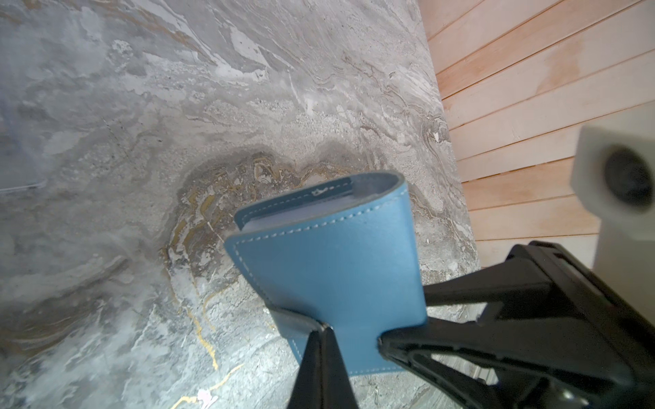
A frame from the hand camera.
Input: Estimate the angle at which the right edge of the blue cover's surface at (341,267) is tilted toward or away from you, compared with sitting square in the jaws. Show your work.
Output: Normal (right, down, forward): x=0.00, y=0.46, z=-0.89
Line between the fingertips: x=1.00, y=0.00, z=0.04
Result: Toward by 2 degrees
